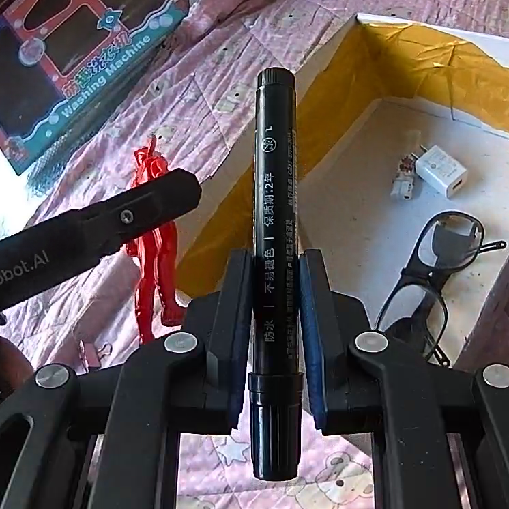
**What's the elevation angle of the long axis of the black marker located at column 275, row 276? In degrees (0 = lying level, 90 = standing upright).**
17°

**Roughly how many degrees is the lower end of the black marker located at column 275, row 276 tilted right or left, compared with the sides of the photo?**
0°

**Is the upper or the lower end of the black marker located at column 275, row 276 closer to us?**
the lower end

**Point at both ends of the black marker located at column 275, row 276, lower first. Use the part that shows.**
column 276, row 480 and column 273, row 67

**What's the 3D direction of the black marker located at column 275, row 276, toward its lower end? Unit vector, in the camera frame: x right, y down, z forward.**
[-0.01, 0.98, -0.20]

